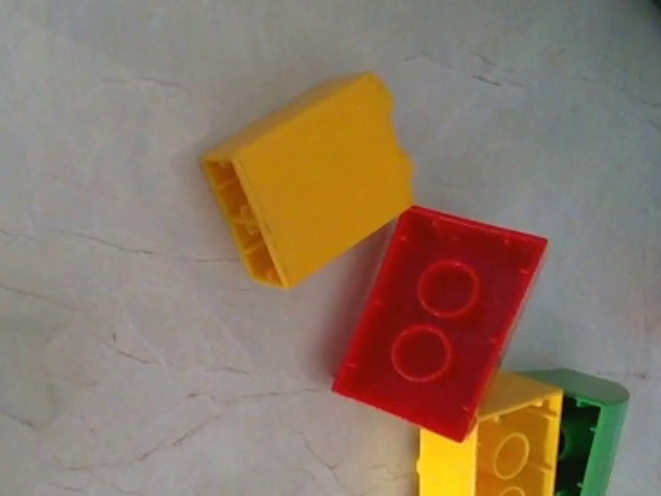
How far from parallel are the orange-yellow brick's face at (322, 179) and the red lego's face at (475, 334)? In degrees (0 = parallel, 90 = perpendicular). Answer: 56 degrees
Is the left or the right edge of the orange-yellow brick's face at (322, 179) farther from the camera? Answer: right
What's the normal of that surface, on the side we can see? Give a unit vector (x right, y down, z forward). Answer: (0.60, 0.09, -0.80)
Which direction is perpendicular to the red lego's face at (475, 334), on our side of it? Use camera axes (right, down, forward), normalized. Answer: (-0.28, -0.23, -0.93)
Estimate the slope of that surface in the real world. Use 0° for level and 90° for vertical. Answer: 57 degrees
